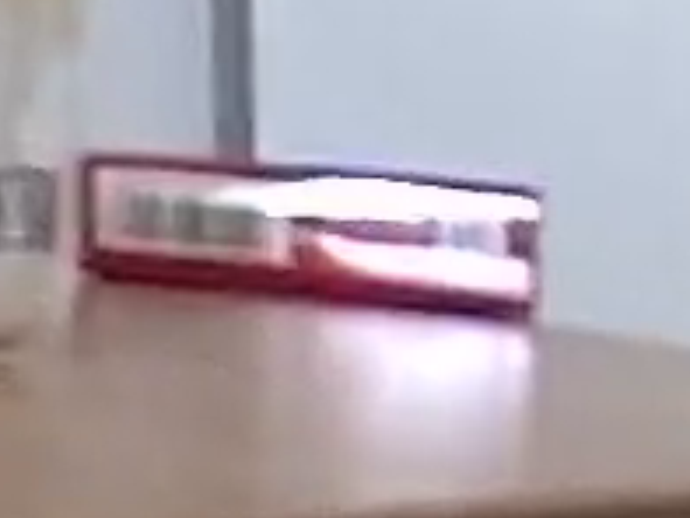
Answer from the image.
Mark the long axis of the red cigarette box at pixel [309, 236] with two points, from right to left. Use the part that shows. [544, 261] and [71, 216]
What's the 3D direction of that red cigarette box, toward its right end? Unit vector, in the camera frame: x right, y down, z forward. (0.99, 0.06, -0.13)
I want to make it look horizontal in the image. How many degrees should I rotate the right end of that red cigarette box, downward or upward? Turn it upward by 5°.
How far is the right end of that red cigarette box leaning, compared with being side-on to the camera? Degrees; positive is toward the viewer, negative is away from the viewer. 8
